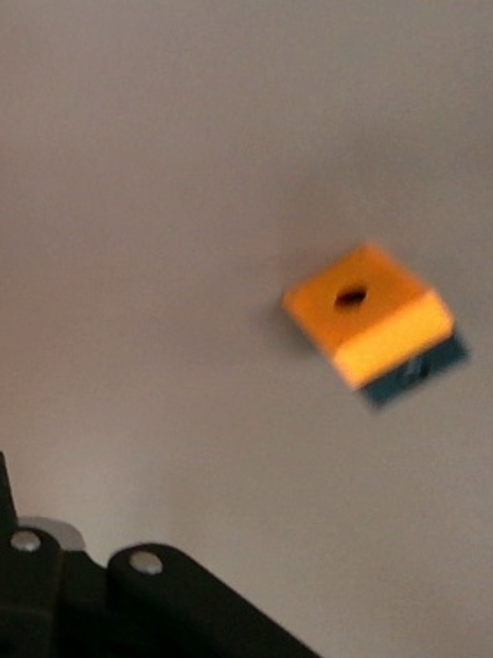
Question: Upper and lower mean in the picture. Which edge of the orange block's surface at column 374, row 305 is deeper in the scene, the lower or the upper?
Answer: the upper edge

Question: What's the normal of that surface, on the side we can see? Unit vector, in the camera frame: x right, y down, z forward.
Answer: (-0.46, -0.60, -0.66)

